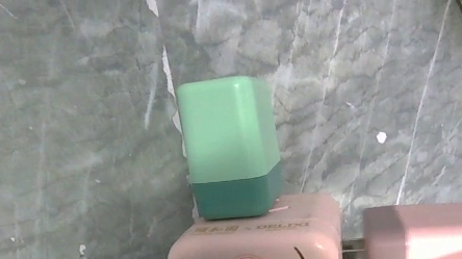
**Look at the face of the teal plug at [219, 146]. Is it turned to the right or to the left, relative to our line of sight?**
left

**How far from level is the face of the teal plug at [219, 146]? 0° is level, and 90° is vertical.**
39°

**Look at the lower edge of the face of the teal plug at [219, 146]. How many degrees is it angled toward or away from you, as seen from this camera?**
4° away

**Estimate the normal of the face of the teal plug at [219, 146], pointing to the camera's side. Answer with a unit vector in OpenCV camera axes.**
(-0.20, 0.03, -0.98)

